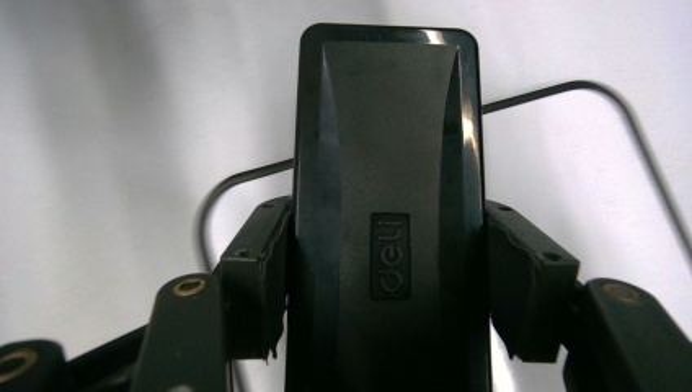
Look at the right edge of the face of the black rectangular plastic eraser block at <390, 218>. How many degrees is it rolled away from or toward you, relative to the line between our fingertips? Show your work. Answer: Normal (right, down, forward): (0.01, -0.13, -0.99)
Line between the fingertips: (1.00, 0.01, 0.01)
Result: 0 deg
